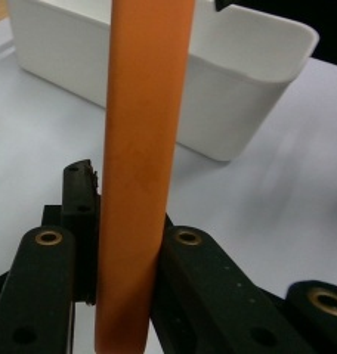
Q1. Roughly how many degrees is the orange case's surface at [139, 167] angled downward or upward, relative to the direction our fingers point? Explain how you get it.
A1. Normal (right, down, forward): x=0.17, y=0.34, z=-0.92
Fingers: x=-0.28, y=-0.30, z=0.91
Result: downward by 2 degrees

